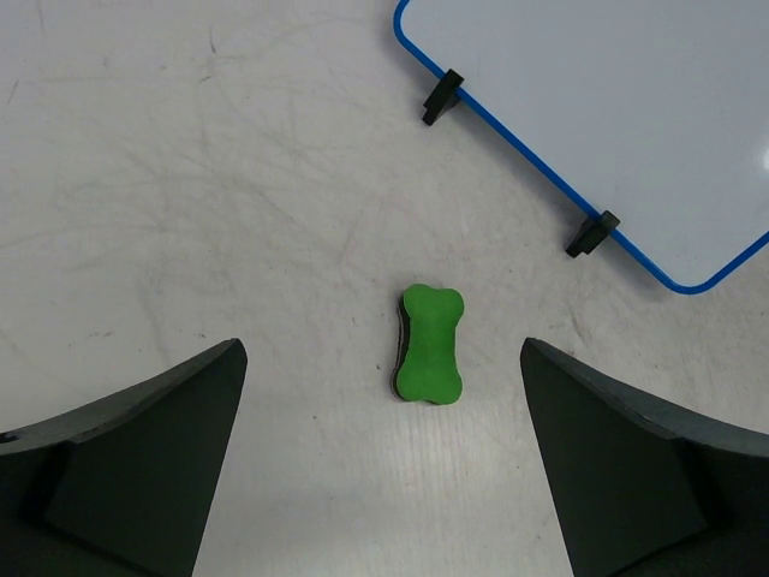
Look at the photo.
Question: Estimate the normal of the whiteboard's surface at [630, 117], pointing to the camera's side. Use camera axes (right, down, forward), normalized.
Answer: x=-0.23, y=0.19, z=-0.96

